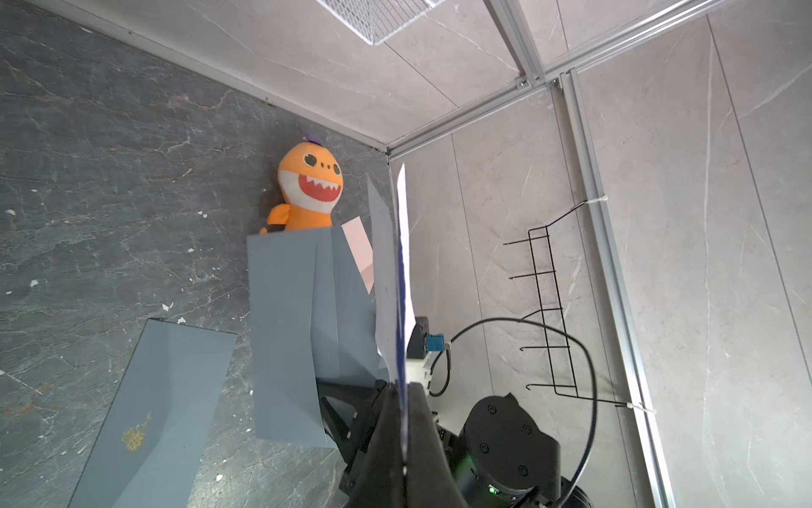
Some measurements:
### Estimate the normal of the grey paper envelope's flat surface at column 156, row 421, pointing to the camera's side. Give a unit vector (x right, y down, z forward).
x=0.80, y=-0.16, z=-0.58

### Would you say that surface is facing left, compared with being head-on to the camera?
No

